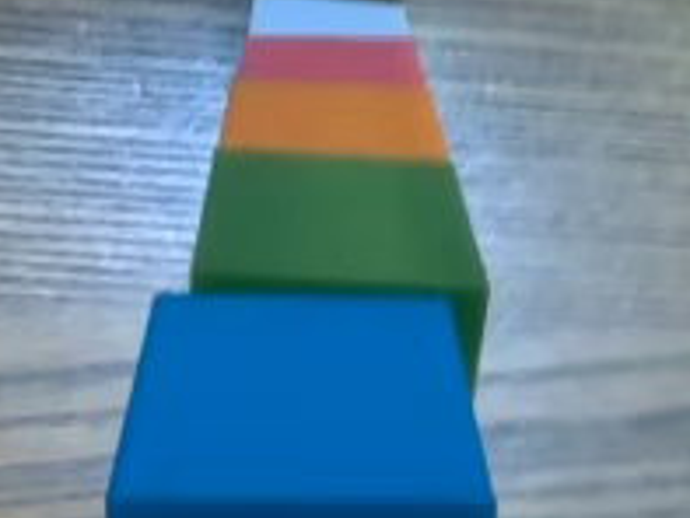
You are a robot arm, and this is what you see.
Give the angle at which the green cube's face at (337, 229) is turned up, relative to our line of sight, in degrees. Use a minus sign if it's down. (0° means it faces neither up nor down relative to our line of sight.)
60
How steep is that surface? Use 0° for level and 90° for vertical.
86 degrees
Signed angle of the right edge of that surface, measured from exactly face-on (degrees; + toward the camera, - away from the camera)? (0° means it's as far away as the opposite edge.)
-2
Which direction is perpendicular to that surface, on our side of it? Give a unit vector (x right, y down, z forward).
x=0.02, y=-0.85, z=-0.52
